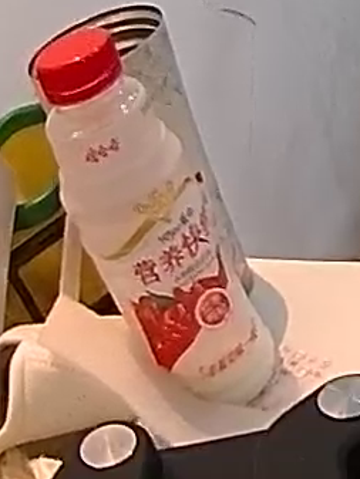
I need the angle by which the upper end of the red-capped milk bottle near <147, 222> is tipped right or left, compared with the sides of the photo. 27° left
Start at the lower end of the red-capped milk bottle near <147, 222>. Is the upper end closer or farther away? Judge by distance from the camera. closer
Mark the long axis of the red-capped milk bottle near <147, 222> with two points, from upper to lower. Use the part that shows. <63, 35> and <251, 399>
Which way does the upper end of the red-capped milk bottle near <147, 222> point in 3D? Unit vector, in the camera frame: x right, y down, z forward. [-0.42, -0.79, -0.45]
